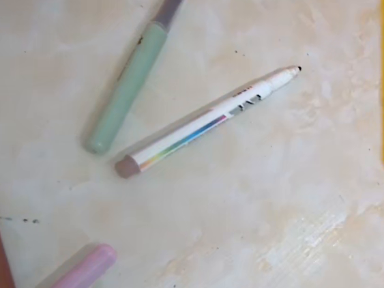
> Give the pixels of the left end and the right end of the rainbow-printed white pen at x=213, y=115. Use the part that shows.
x=116, y=170 and x=300, y=66
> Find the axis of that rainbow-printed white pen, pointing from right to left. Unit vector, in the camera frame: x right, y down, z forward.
[-0.78, 0.50, -0.38]
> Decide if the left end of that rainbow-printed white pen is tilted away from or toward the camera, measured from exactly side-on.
Toward.
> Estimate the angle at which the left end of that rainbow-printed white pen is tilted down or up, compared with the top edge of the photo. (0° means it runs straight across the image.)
Down by 30 degrees.
